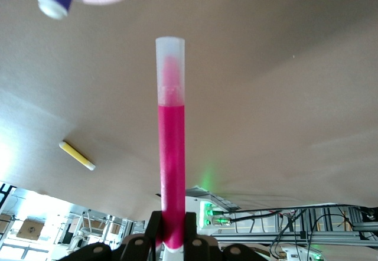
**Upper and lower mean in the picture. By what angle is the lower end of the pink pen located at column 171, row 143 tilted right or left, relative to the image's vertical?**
1 deg right

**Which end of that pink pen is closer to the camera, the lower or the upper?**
upper

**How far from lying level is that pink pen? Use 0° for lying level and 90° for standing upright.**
43 deg

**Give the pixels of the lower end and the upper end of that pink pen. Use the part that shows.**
column 173, row 251 and column 169, row 36

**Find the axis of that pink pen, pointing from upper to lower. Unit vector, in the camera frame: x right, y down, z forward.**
(0.00, 0.98, 0.21)

